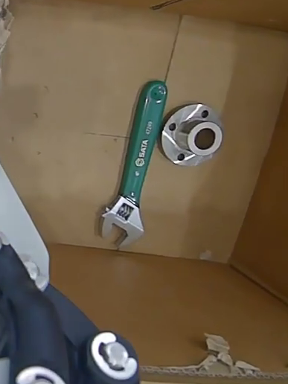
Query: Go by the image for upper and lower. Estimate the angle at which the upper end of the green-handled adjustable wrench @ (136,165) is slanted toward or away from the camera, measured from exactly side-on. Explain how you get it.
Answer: Ends: upper (156,80); lower (116,246)
Axis, lower to upper (right, down, forward): [0.23, -0.96, -0.17]
Result: toward the camera by 7°
